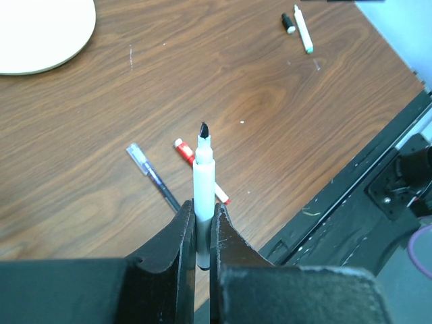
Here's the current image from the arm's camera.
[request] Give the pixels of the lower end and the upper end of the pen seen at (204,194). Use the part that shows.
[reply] (203,269) and (204,122)
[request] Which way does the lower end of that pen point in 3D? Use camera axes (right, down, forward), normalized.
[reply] x=-0.03, y=0.89, z=0.46
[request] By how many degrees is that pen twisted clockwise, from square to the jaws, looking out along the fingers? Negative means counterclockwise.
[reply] 2
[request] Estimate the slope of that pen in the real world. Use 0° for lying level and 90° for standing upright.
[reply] 44°
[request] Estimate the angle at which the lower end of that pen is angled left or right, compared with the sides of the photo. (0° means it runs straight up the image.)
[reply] 1° left
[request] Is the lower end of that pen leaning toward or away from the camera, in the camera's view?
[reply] Away
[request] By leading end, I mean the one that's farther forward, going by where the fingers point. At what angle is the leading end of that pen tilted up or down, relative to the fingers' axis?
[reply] 69° up
